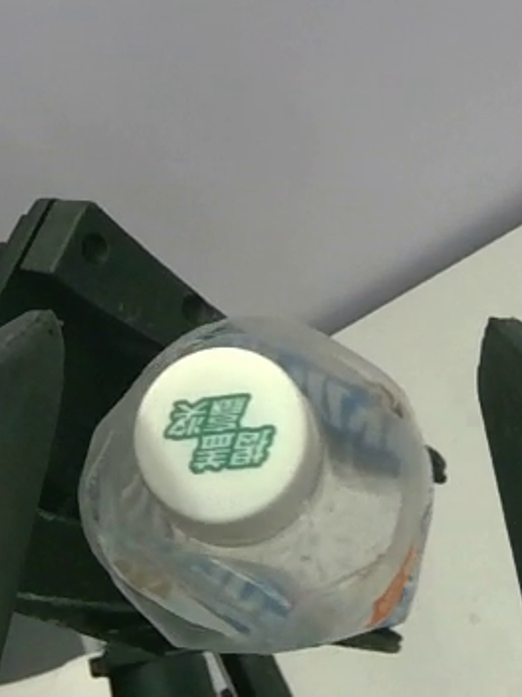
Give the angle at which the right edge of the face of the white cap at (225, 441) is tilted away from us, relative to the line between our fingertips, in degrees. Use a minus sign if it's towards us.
-5
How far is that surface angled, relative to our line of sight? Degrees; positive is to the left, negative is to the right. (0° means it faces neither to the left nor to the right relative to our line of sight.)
8
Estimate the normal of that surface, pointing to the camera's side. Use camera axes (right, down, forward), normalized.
[-0.10, -0.15, -0.98]
